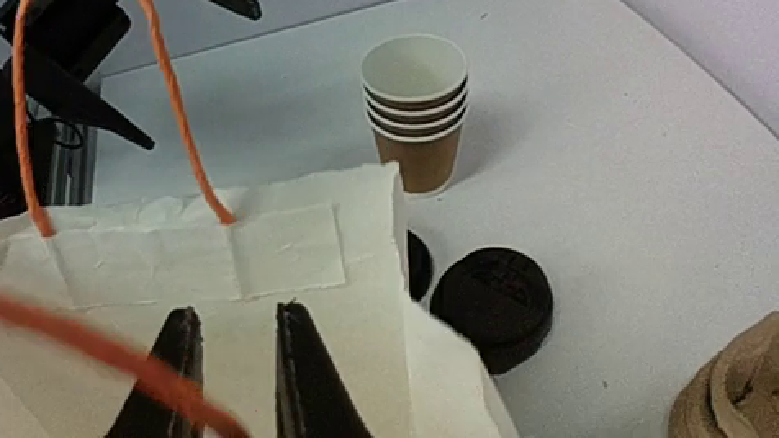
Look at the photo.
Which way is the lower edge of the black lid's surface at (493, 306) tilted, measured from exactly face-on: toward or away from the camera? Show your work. Normal (right, down, forward): x=-0.05, y=-0.61, z=-0.79
Result: Toward.
